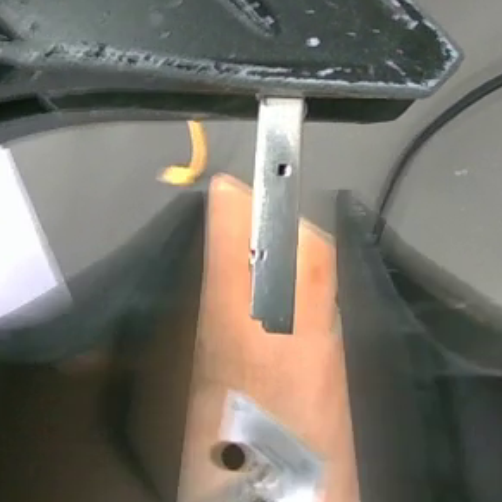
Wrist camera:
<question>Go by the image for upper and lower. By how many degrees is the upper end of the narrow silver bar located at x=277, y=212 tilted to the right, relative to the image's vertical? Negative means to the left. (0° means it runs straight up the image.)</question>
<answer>3</answer>
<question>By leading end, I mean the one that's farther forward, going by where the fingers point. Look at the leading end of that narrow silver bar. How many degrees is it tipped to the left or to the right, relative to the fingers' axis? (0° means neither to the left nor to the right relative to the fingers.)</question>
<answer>3° right</answer>
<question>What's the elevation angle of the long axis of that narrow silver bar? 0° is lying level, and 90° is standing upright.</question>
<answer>17°</answer>
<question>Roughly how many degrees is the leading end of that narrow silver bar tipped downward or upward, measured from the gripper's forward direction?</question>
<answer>32° up</answer>
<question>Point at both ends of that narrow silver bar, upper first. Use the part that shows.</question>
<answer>x=282, y=98 and x=271, y=332</answer>
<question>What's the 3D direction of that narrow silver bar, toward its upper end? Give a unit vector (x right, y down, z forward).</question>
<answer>x=0.05, y=-1.00, z=-0.04</answer>
